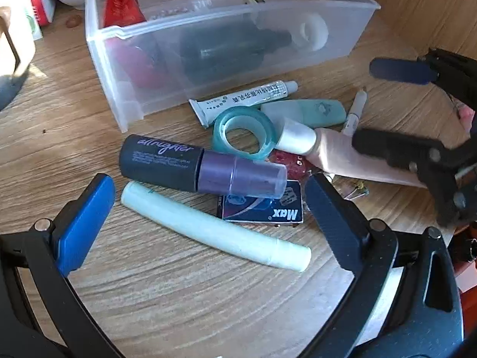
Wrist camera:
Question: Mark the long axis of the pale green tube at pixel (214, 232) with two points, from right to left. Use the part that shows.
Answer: (310, 262) and (123, 190)

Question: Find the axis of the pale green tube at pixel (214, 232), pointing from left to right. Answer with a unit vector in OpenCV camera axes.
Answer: (0.93, 0.36, 0.05)

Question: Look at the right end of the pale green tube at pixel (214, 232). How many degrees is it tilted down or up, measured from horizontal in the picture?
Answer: down by 21 degrees

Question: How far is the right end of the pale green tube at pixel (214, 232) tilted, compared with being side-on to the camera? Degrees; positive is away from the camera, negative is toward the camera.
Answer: 3

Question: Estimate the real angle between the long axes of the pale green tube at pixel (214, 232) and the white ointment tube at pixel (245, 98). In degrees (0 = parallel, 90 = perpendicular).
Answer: 42 degrees

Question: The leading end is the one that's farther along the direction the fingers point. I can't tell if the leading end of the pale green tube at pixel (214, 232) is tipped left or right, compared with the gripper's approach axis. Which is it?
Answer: left

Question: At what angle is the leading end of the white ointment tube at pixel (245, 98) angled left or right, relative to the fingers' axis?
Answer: right by 74 degrees

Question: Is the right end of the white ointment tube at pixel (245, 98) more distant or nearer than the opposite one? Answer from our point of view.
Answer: more distant

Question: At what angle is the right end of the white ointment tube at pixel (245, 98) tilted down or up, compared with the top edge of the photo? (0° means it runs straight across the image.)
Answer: up by 15 degrees

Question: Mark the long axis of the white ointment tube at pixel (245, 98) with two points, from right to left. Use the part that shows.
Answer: (297, 84) and (192, 113)

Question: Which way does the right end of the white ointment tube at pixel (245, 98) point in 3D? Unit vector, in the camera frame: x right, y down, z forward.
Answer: (0.91, -0.33, 0.25)

